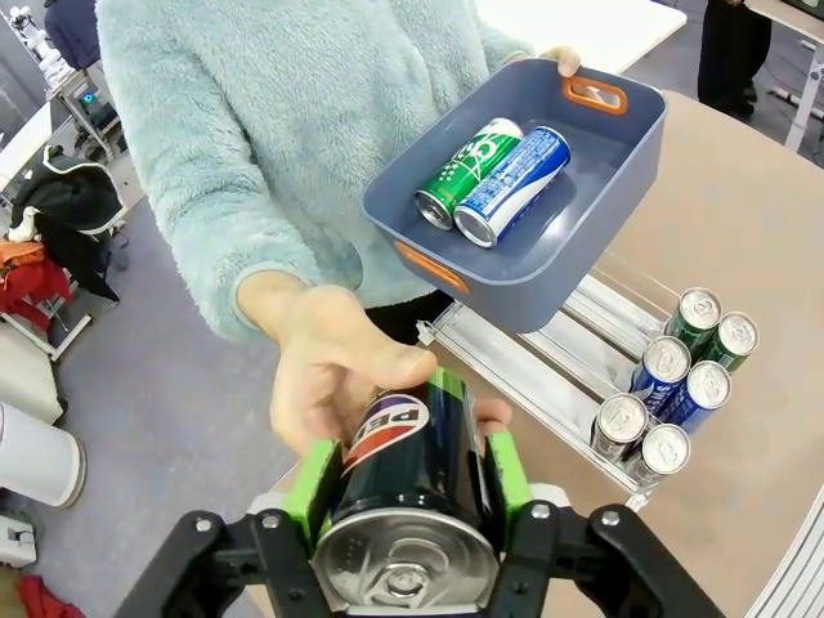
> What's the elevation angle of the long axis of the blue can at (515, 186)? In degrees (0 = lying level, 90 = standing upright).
3°.
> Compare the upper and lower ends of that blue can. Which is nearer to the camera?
Lower.
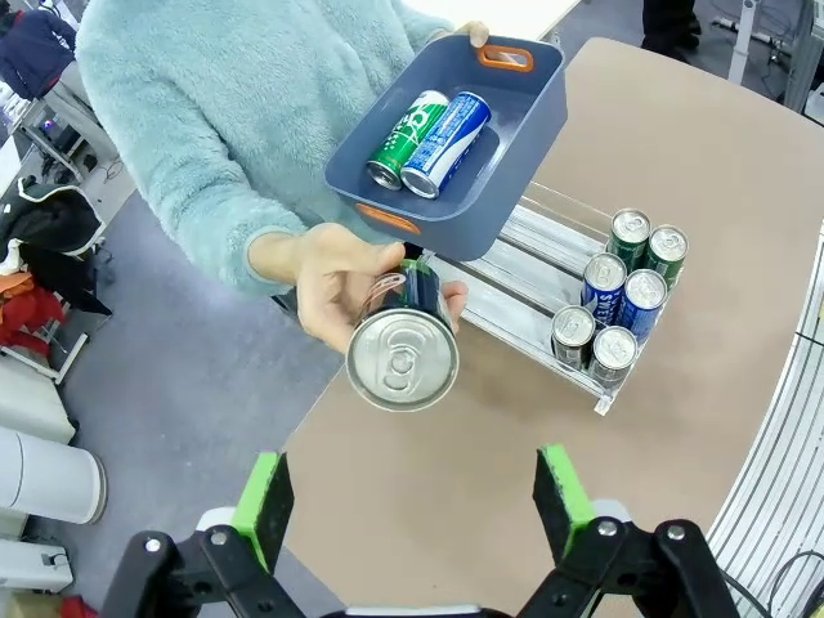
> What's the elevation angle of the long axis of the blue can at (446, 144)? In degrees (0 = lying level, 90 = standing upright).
3°.
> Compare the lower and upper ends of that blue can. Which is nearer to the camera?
Lower.
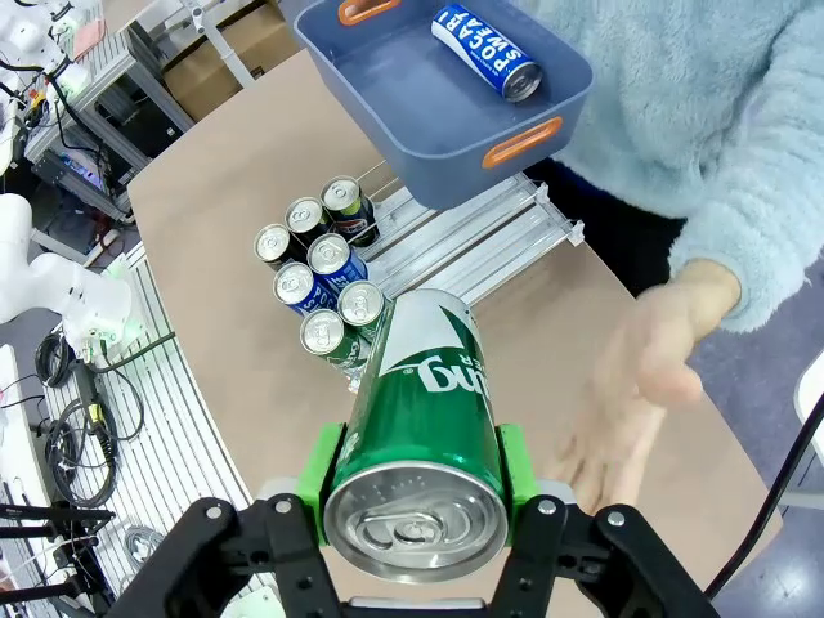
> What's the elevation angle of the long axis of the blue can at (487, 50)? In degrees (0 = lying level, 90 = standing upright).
3°.
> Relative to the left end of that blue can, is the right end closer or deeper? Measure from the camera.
Closer.
